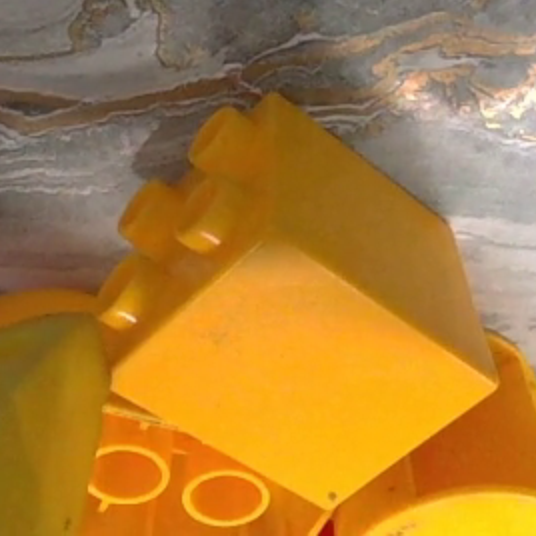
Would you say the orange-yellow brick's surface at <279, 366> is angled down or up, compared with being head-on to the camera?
Down

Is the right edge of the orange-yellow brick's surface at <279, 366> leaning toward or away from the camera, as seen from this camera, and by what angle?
Away from the camera by 1°

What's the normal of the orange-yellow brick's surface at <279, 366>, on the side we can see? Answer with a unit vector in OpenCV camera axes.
[-0.01, 0.64, -0.77]

